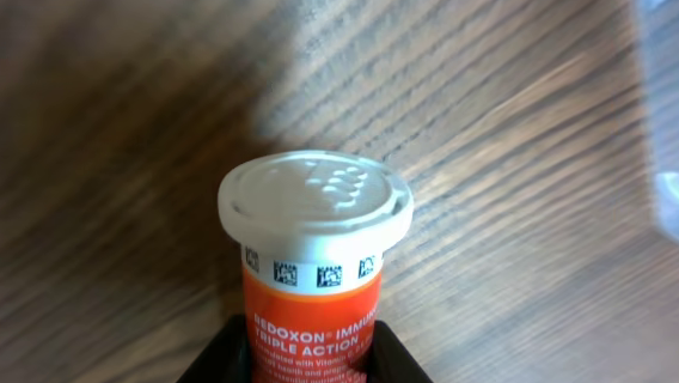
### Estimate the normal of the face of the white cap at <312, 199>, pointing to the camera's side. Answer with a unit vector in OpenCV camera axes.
[0.04, -0.86, -0.52]

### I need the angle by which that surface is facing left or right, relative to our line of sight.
0°

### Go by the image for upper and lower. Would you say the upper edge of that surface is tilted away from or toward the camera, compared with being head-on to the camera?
away from the camera

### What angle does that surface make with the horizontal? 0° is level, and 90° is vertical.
81°

